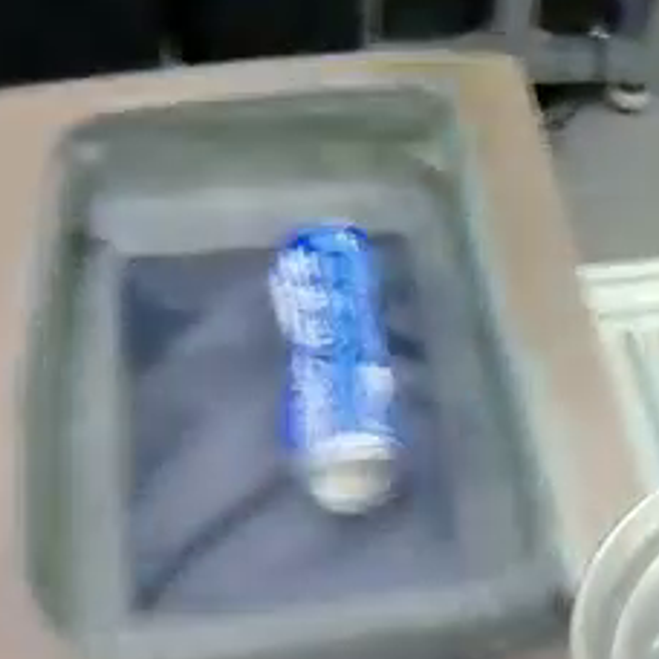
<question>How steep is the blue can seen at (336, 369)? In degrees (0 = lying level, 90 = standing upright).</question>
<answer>1°</answer>
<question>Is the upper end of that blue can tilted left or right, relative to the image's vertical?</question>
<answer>left</answer>
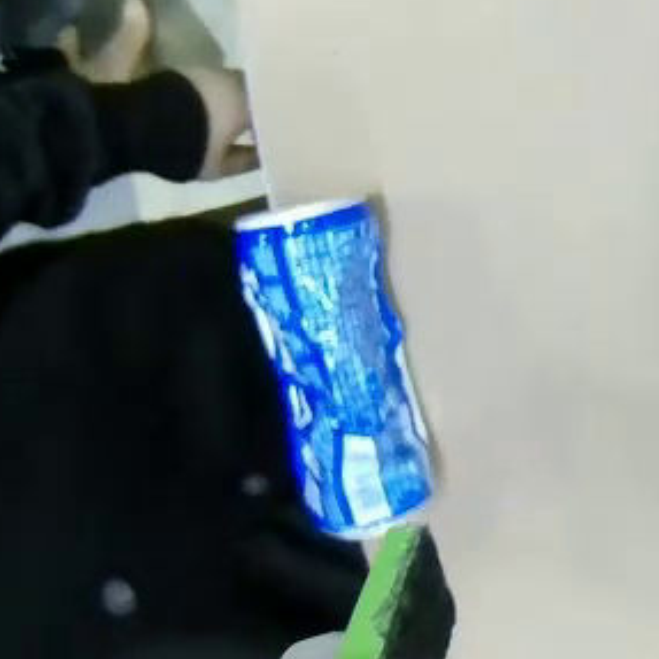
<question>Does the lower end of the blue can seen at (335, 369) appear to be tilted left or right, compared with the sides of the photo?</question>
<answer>right</answer>
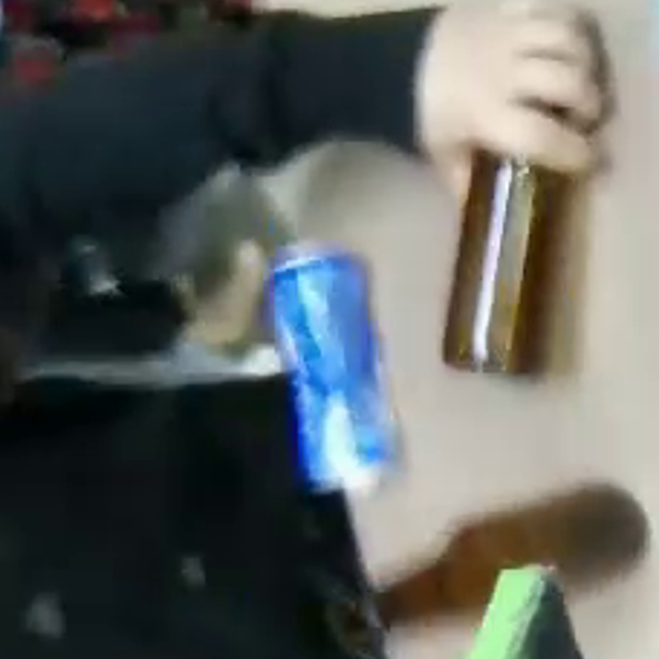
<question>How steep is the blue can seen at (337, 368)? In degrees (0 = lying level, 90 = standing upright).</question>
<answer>0°</answer>
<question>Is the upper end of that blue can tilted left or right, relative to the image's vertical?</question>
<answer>left</answer>
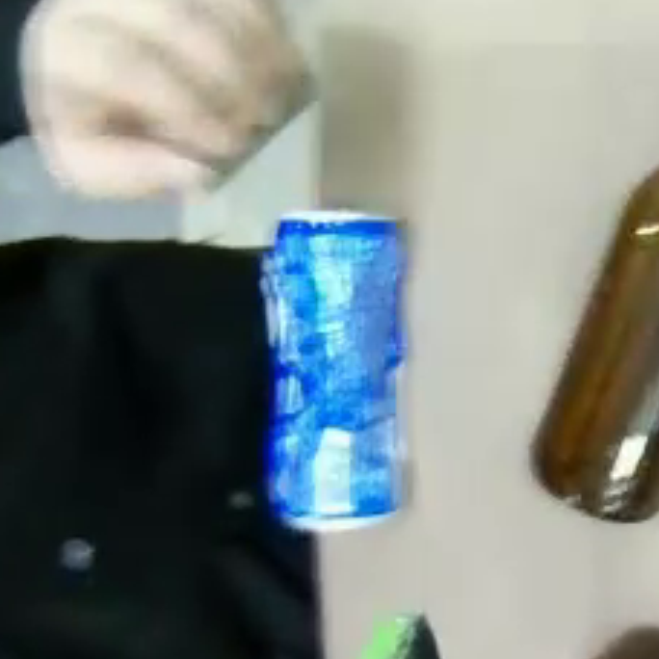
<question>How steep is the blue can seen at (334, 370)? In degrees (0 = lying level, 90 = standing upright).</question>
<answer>2°</answer>
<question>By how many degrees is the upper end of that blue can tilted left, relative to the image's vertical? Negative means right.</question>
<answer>2</answer>
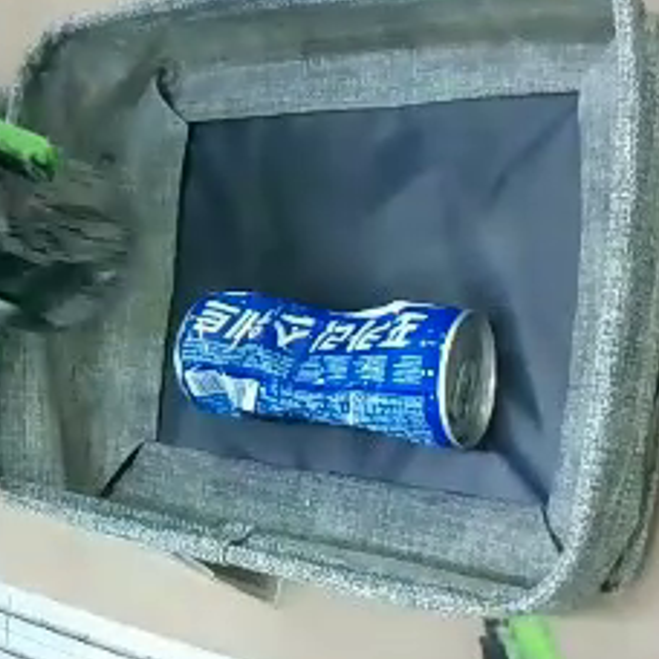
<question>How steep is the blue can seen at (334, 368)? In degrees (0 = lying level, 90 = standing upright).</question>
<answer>0°</answer>
